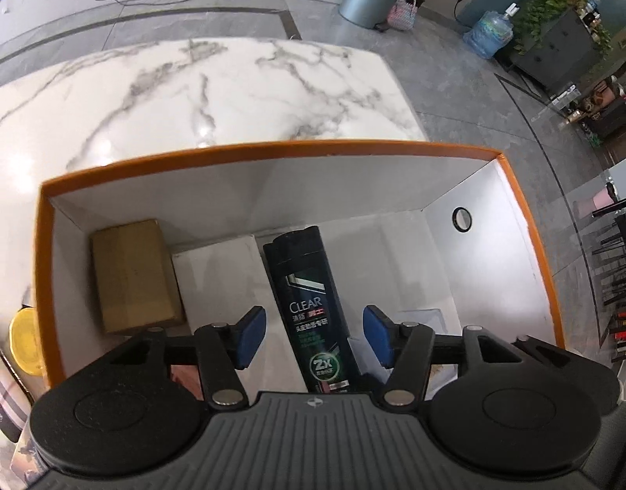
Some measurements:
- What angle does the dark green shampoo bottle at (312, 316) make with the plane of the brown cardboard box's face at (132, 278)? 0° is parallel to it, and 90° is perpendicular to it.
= 0°
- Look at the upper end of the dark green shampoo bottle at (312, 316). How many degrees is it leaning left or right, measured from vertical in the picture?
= Left by 18°
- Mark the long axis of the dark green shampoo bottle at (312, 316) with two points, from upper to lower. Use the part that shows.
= (286, 232) and (340, 399)
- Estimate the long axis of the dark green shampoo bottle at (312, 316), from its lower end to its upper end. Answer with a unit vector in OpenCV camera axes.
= (-0.30, -0.93, 0.20)
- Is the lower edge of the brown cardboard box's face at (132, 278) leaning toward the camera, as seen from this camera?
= Yep
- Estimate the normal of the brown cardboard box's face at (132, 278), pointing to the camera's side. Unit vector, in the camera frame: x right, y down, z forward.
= (0.38, -0.31, -0.87)
